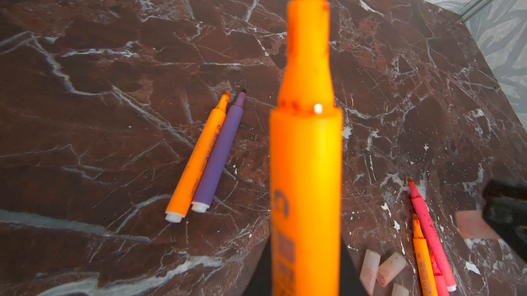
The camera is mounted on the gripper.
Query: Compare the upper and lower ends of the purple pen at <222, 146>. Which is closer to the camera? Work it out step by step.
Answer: Ends: upper <244, 89>; lower <197, 212>
Axis, lower to upper (right, down, forward): (0.25, -0.90, 0.35)
Result: lower
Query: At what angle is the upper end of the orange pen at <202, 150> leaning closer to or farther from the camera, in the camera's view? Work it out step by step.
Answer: Ends: upper <229, 91>; lower <170, 221>
Axis, lower to upper (right, down, forward): (0.27, -0.90, 0.35)
Result: 16° farther
